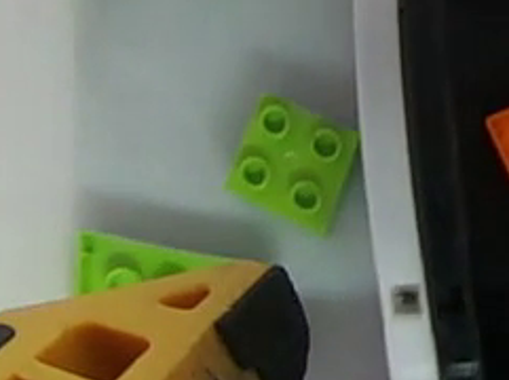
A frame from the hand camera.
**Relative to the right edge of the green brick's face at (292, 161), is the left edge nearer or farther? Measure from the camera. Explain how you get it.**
Normal (right, down, forward): (-0.20, -0.07, -0.98)
Result: farther

